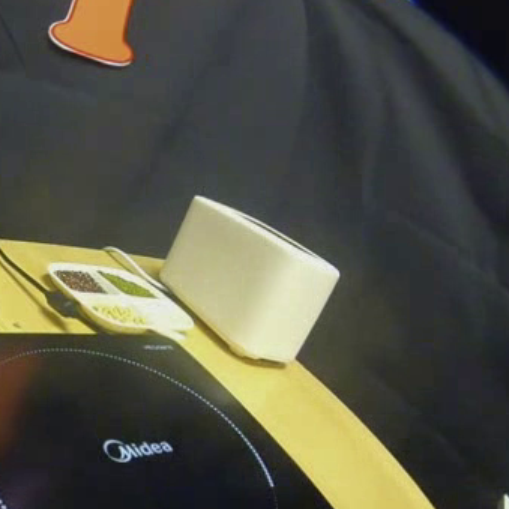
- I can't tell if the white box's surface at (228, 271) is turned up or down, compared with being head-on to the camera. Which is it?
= Up.
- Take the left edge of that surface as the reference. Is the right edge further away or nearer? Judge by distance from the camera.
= Nearer.
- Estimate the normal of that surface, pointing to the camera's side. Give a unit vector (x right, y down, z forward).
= x=-0.56, y=-0.22, z=-0.80
